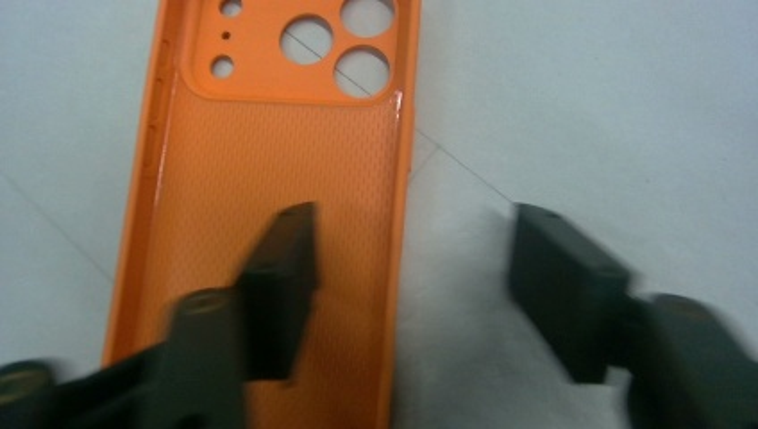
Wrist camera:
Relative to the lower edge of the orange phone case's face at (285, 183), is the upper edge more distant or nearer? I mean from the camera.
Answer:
more distant
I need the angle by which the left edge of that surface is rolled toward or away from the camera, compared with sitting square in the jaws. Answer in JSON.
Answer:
{"direction": "away", "degrees": 3}
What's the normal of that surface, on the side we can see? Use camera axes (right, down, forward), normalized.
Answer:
(-0.04, -0.15, -0.99)
